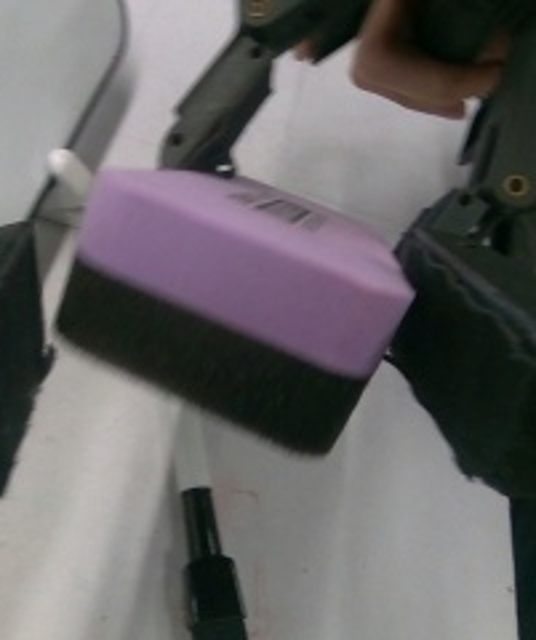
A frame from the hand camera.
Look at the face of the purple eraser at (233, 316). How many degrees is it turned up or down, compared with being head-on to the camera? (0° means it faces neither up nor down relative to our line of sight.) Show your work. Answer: Normal (right, down, forward): x=-0.11, y=0.19, z=-0.98
Result: 10° down
